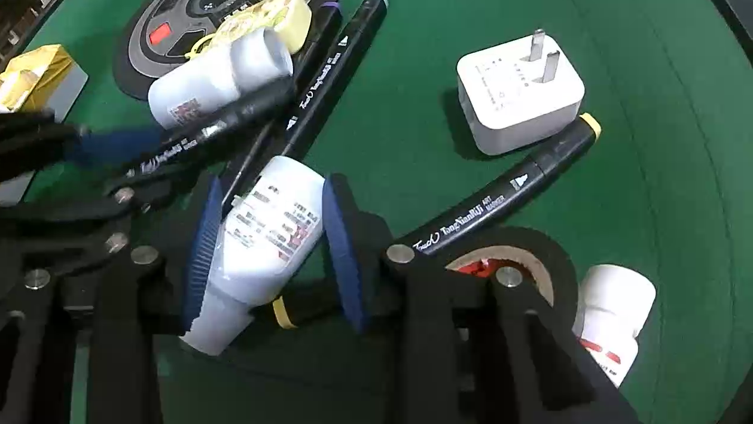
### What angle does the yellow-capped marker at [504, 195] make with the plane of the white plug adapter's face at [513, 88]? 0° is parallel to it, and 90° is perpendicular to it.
4 deg.

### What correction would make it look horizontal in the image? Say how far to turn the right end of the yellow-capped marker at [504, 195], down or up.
Turn it down by 35 deg.

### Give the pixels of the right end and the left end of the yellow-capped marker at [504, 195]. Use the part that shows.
[597, 121] and [400, 256]

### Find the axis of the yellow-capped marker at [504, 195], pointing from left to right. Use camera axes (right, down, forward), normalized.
[0.90, -0.44, 0.06]

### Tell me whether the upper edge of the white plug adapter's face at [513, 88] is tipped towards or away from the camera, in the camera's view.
Away from the camera.

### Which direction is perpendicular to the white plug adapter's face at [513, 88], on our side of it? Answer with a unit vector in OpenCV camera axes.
[-0.19, -0.33, -0.92]

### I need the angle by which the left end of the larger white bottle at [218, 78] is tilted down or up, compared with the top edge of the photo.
Down by 26 deg.

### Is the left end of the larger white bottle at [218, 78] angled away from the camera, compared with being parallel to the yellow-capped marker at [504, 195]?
Yes.

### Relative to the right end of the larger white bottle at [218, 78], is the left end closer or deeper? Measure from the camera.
Deeper.

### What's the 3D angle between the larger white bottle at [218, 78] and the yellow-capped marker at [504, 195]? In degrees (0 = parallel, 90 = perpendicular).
16 deg.

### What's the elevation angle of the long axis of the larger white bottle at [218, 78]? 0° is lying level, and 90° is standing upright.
7 deg.

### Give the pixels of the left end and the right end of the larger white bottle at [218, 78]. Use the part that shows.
[150, 110] and [286, 45]

